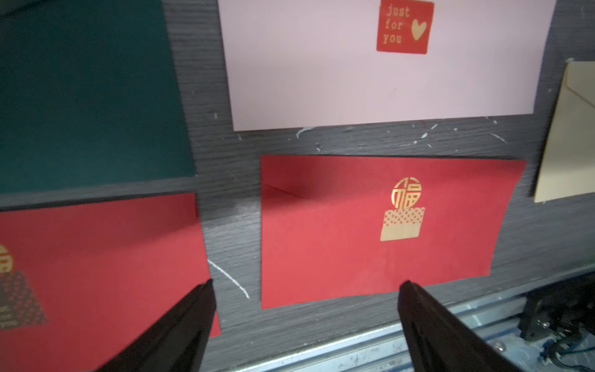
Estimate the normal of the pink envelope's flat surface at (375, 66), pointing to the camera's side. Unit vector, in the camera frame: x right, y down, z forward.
(0.20, 0.33, -0.92)
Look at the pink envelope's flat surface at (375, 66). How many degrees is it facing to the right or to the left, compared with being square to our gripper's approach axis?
Right by 13 deg.
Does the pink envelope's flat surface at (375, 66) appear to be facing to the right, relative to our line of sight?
Yes.
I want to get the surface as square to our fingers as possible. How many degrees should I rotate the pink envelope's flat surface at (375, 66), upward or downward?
Turn it down by 9 deg.
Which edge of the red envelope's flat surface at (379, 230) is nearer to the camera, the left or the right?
Left.
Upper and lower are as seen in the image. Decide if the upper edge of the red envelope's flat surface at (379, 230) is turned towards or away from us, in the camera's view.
Towards.
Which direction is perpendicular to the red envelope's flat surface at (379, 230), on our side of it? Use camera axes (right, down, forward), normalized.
(0.20, 0.33, -0.92)
